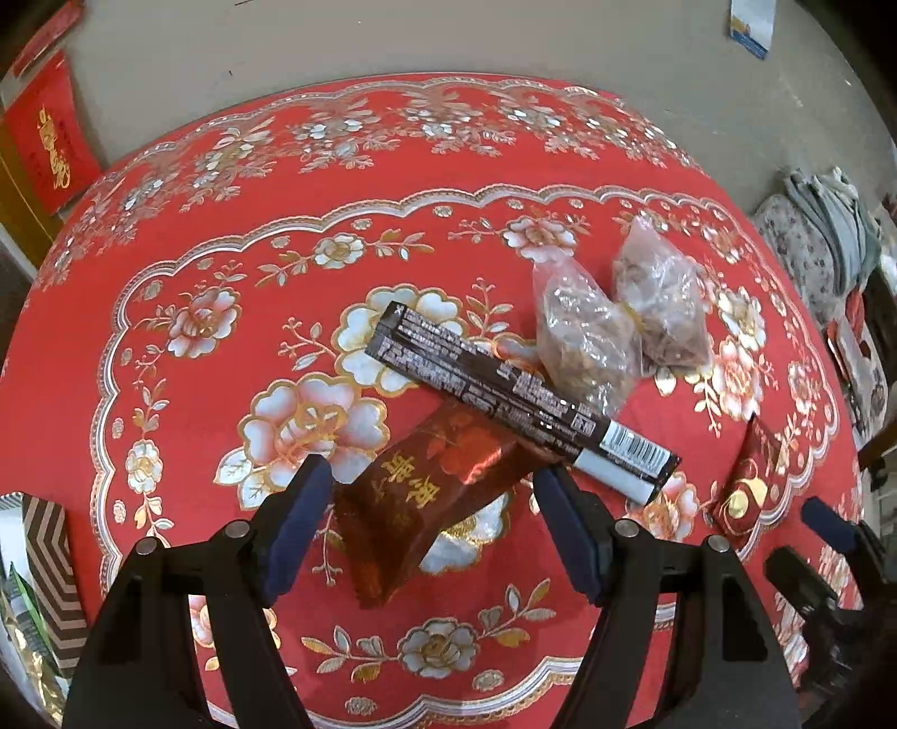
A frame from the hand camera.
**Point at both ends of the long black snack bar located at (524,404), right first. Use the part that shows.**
(666,486) and (377,323)

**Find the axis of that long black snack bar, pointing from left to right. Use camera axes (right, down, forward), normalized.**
[0.86, 0.48, -0.19]

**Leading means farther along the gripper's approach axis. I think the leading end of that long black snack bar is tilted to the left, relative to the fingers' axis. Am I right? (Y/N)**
Y

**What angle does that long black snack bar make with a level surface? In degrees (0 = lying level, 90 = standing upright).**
2°.

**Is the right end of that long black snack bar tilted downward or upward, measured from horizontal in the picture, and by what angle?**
29° down.

